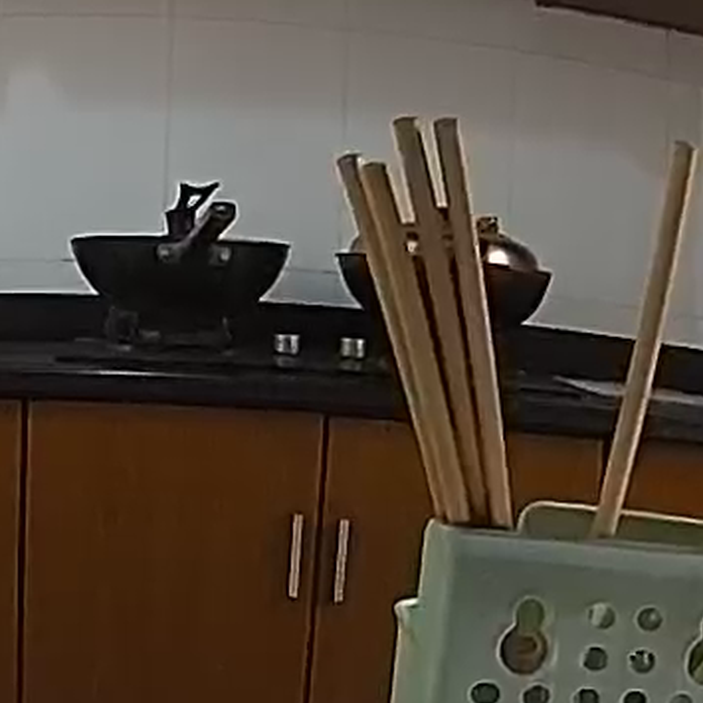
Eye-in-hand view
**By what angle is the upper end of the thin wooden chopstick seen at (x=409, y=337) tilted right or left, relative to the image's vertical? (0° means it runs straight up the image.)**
15° left

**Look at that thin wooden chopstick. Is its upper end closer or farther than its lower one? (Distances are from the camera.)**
Closer

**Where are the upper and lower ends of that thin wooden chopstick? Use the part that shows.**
(x=357, y=152) and (x=454, y=524)

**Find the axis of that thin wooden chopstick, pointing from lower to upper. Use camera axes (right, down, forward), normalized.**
x=-0.24, y=-0.90, z=-0.37

